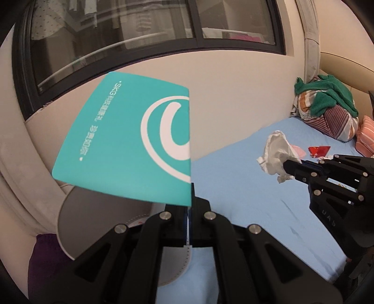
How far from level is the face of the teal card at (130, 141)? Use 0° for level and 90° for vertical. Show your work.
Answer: Normal (right, down, forward): (0.32, -0.48, -0.82)
Up: (-0.17, -0.80, -0.57)
Result: 38 degrees
